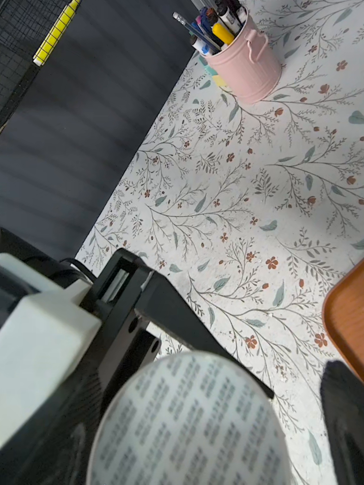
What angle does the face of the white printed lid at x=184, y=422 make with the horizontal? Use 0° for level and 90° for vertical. 42°.
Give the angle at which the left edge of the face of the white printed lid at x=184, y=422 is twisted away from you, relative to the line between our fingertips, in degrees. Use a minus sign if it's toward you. -5
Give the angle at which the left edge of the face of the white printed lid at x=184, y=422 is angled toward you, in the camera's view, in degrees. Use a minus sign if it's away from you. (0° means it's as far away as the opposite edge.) 0
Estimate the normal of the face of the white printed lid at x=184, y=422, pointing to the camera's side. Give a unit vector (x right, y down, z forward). (-0.01, -0.39, -0.92)
